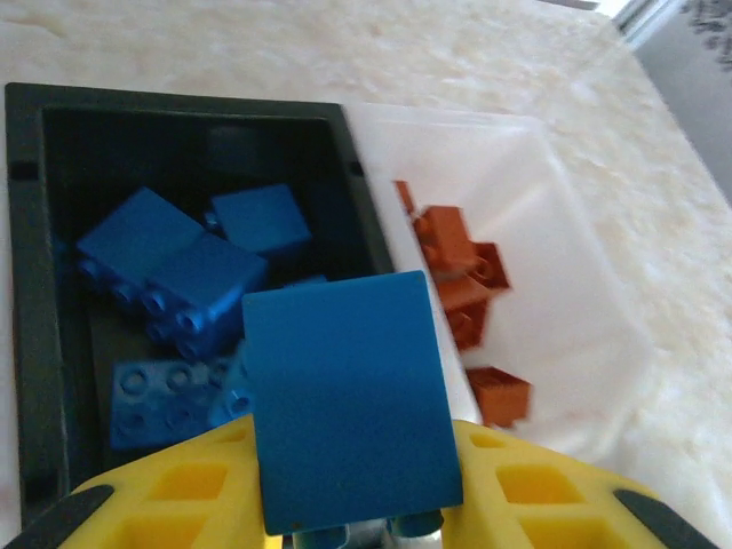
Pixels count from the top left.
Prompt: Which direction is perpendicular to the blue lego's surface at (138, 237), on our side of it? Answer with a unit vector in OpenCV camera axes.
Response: (0.41, -0.40, -0.82)

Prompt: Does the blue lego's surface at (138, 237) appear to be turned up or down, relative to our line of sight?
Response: Up.

